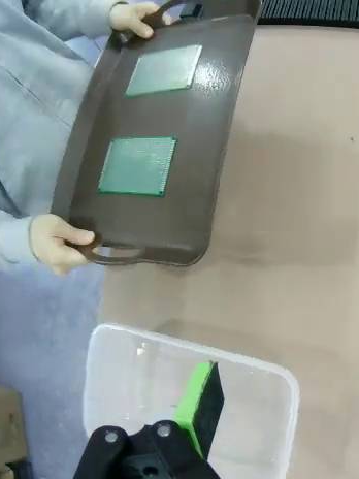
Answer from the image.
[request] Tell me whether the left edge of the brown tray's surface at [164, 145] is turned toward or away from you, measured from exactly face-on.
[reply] Away
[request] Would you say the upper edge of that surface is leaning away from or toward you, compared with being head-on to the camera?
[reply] Away
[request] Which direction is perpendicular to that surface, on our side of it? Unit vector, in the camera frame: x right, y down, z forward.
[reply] [-0.52, -0.19, -0.83]
